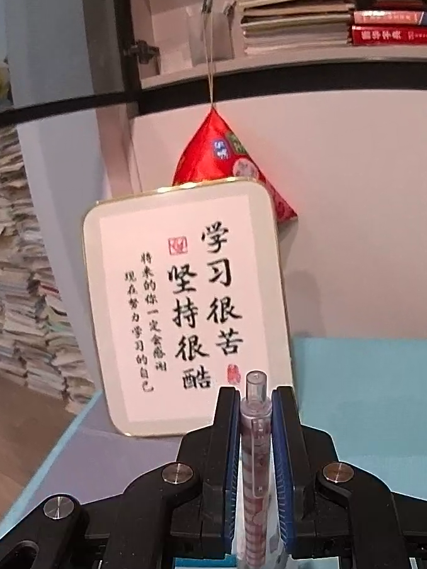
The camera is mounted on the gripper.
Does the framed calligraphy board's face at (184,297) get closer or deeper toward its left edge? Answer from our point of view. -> deeper
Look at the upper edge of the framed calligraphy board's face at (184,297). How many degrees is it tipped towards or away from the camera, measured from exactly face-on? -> towards by 3°
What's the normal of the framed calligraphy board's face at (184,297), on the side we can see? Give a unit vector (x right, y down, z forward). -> (-0.11, 0.01, -0.99)
